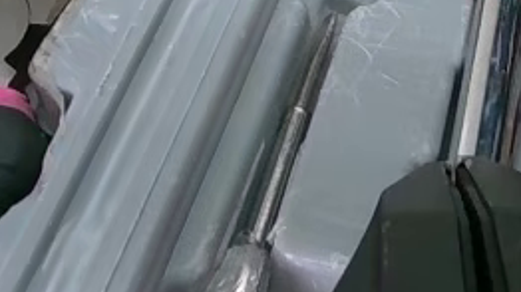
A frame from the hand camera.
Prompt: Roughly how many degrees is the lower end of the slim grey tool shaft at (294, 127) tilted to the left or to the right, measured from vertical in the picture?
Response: Left by 20°.

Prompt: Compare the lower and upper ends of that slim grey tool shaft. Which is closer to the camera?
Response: Lower.

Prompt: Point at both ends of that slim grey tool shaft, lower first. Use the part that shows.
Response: (253, 242) and (335, 14)

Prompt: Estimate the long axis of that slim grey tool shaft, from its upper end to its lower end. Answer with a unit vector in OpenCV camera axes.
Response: [-0.31, 0.81, -0.50]

